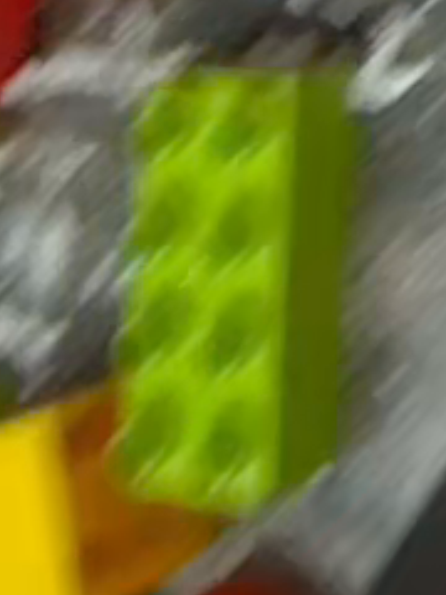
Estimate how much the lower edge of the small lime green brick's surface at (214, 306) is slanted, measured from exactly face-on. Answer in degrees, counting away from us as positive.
16
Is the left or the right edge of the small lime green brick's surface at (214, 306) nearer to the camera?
right
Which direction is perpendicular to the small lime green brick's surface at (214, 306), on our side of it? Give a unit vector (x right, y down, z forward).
[-0.64, 0.20, -0.74]
